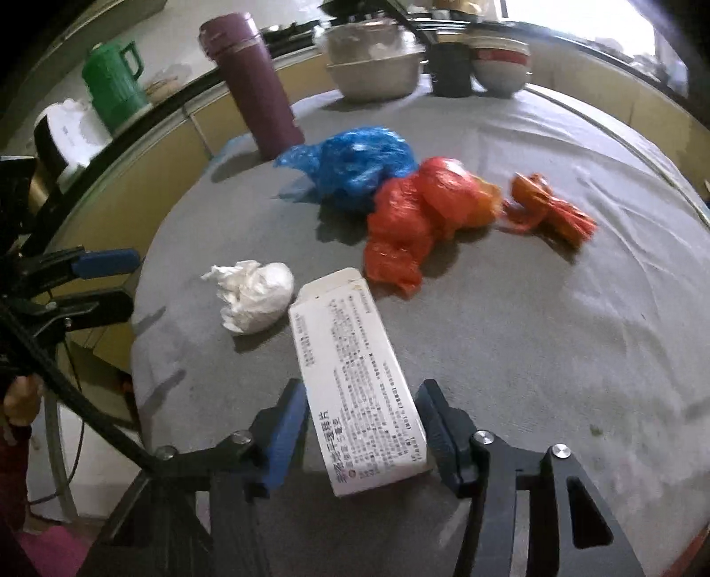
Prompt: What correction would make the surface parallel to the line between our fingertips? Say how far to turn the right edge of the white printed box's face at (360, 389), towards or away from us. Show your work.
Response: Normal (right, down, forward): (-0.23, -0.66, -0.72)
Line between the fingertips: (1.00, 0.00, -0.01)
Result: turn it away from us by 13°

